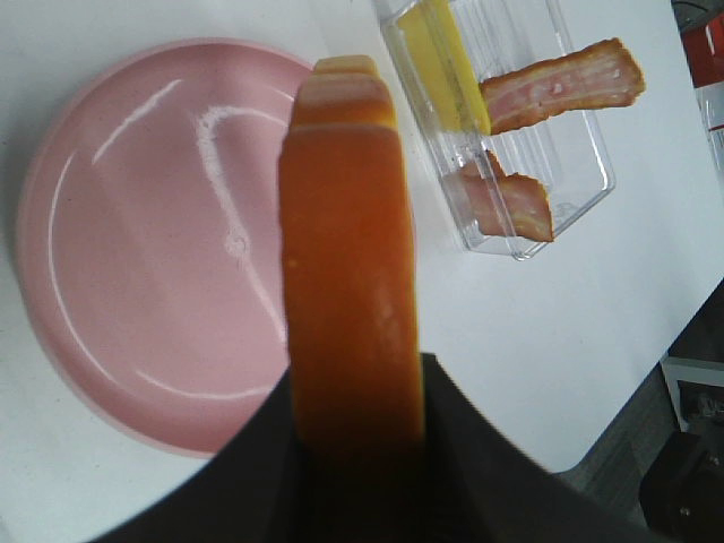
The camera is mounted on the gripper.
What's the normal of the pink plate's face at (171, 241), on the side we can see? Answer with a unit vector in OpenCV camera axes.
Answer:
x=0.60, y=-0.05, z=-0.80
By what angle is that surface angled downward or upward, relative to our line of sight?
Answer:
5° up
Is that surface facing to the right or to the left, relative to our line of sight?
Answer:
right
